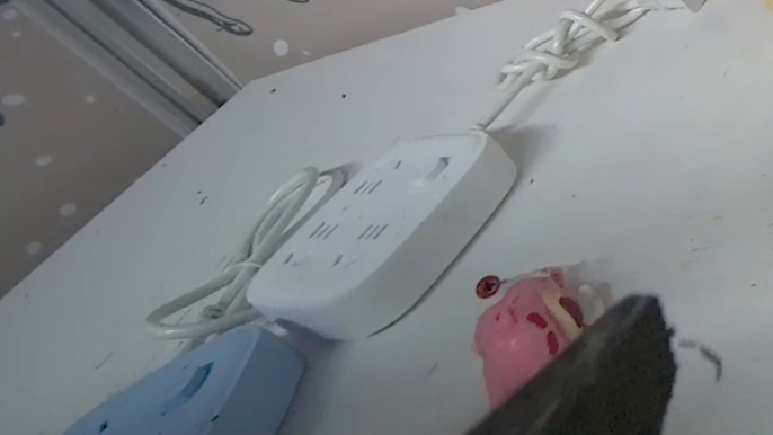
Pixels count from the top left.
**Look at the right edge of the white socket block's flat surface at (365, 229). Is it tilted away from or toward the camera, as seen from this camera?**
Toward.

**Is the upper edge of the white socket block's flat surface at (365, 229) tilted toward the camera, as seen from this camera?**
Nope.

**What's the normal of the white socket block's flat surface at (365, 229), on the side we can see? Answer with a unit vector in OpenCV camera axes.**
[-0.64, -0.65, -0.41]

